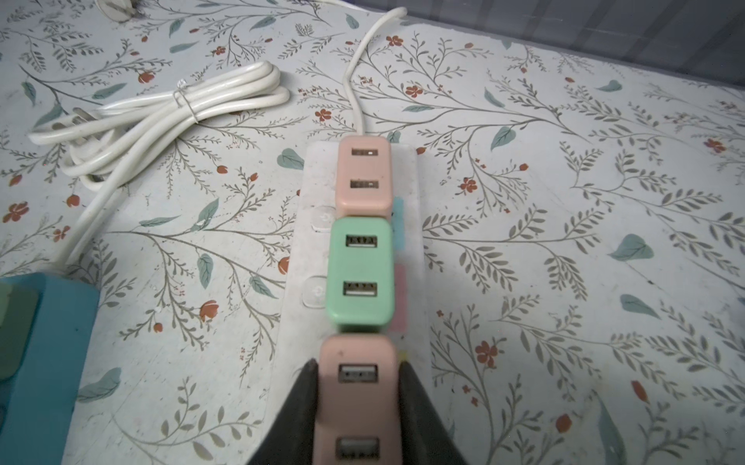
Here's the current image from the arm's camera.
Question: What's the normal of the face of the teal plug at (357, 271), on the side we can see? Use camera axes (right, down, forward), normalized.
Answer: (0.03, -0.43, -0.90)

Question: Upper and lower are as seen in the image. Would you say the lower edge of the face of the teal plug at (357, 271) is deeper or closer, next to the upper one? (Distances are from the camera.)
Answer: closer

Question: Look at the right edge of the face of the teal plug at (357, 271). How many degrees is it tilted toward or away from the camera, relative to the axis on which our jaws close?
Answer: toward the camera by 1 deg

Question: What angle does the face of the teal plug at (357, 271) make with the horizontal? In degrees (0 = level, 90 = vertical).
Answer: 1 deg

